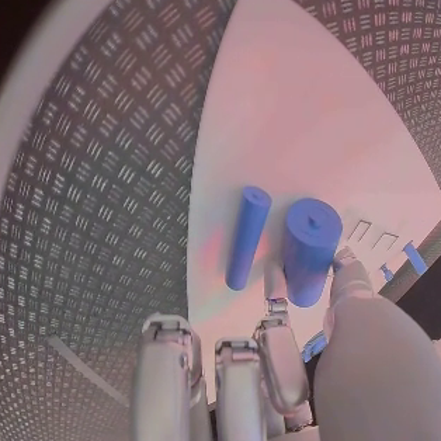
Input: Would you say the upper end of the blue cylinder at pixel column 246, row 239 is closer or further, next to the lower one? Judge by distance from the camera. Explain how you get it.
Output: Ends: upper column 260, row 188; lower column 234, row 290
Axis, lower to upper (right, down, forward): x=0.17, y=-0.83, z=-0.53
Result: closer
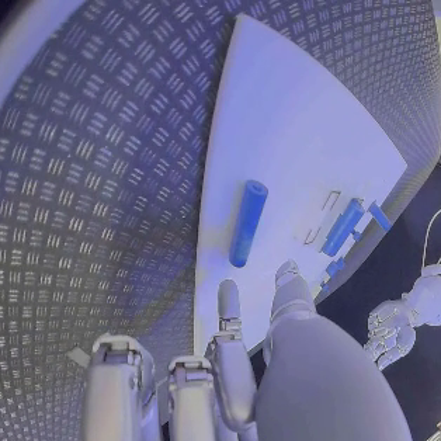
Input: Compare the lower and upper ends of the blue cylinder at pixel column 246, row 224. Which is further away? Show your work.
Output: Ends: upper column 257, row 181; lower column 236, row 266
Axis, lower to upper (right, down, forward): x=0.15, y=-0.83, z=-0.54
Result: lower
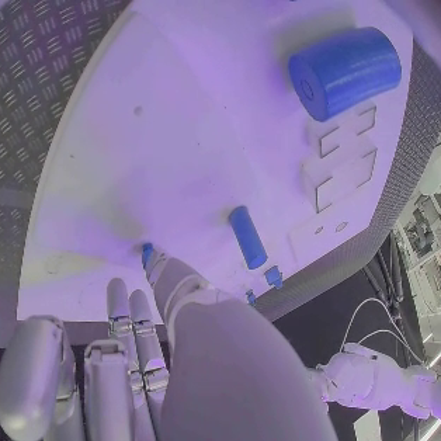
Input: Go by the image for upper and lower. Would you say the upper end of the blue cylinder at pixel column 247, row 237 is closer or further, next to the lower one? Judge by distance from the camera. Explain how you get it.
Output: Ends: upper column 235, row 209; lower column 259, row 266
Axis, lower to upper (right, down, forward): x=-0.36, y=-0.71, z=0.61
Result: further
